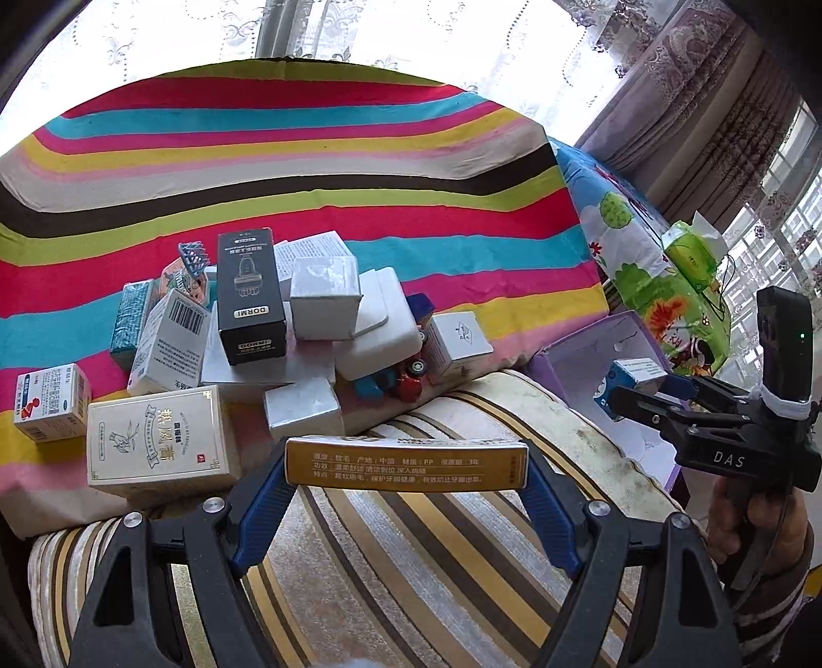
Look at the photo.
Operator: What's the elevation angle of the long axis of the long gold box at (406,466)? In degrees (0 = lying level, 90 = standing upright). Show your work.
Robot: Ends: left (284,459); right (528,463)
Axis, right to left (right, down, forward): (-1.00, -0.03, -0.05)
Up: (0.31, -0.55, -0.77)
Result: 14°
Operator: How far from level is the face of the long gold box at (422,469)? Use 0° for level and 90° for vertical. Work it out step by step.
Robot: Normal (right, down, forward): (0.06, -0.19, -0.98)
Up: (0.31, -0.55, -0.77)
Result: 28°
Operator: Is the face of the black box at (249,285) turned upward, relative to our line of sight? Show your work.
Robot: Normal (right, down, forward): (0.32, -0.54, -0.78)
Result: Yes
